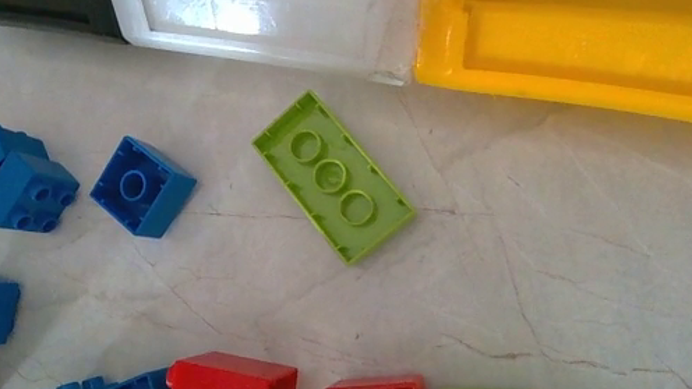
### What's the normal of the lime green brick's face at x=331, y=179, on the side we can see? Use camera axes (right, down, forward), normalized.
x=-0.23, y=-0.17, z=-0.96

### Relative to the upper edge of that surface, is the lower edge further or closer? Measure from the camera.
Closer

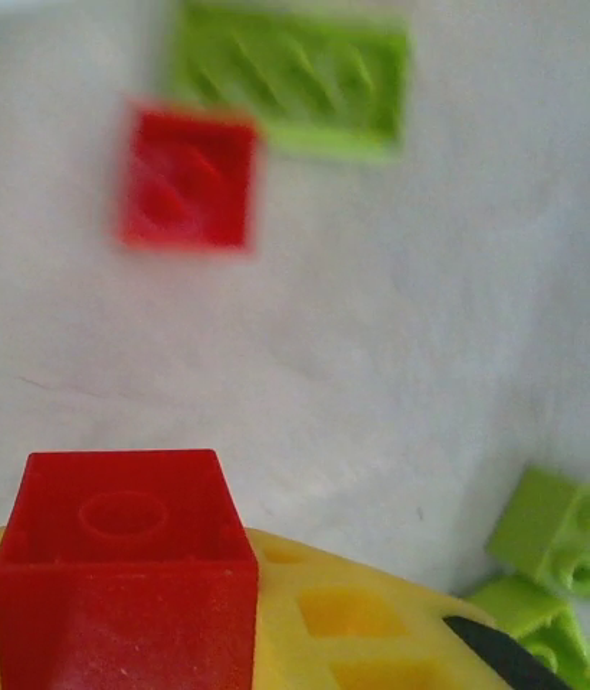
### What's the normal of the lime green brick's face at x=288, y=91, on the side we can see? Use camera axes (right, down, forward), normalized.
x=0.41, y=0.08, z=-0.91

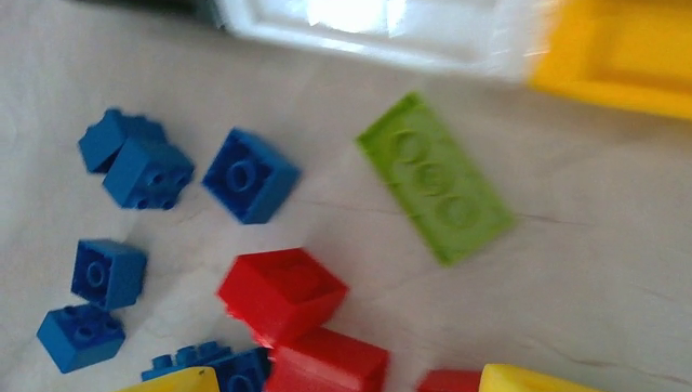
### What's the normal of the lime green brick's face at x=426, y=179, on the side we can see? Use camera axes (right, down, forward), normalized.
x=-0.41, y=-0.04, z=-0.91

